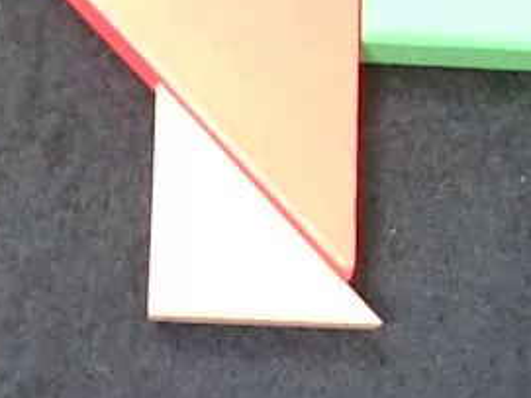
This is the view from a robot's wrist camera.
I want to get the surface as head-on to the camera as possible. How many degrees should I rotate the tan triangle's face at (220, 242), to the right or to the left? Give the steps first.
Normal (right, down, forward): (0.11, -0.28, -0.95)
Result: turn it to the left by 3°
